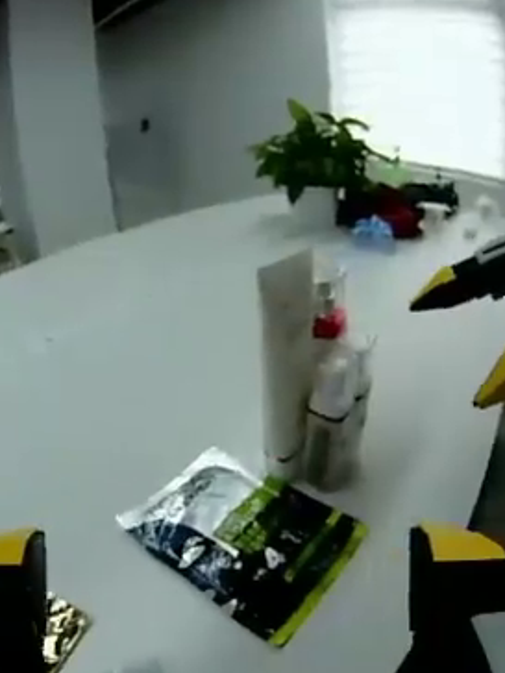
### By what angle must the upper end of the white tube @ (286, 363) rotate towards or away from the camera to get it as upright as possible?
turn it 2° towards the camera

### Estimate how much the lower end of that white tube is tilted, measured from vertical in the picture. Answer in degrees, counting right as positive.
-1

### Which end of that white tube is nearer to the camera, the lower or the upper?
the upper end

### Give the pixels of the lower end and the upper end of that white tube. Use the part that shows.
(282, 477) and (285, 250)

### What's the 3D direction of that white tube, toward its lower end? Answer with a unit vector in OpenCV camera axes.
(0.04, 0.89, 0.45)

